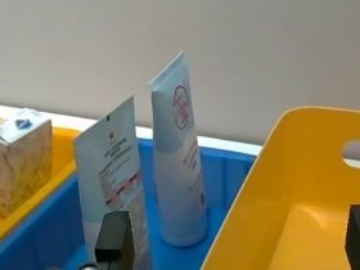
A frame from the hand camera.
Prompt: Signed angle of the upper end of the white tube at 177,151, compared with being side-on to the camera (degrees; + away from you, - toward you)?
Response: -27

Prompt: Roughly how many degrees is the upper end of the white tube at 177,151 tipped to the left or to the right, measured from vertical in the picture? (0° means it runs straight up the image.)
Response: left by 5 degrees

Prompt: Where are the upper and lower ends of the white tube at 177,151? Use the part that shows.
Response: 168,55 and 186,247

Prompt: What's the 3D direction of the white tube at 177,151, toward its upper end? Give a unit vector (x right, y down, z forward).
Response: (-0.08, -0.91, -0.40)

